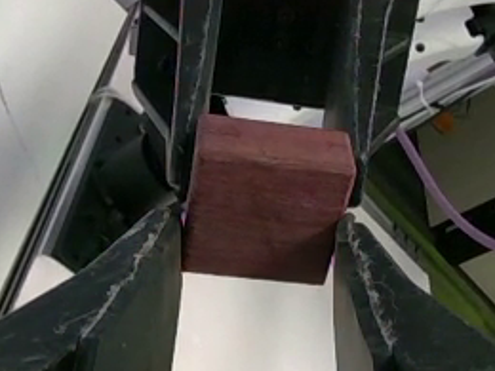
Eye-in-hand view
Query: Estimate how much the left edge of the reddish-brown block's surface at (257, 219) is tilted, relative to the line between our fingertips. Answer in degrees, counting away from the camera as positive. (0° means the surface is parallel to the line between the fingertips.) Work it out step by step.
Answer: Normal (right, down, forward): x=-0.07, y=0.62, z=-0.79
Line between the fingertips: x=1.00, y=0.01, z=-0.06
Result: 1
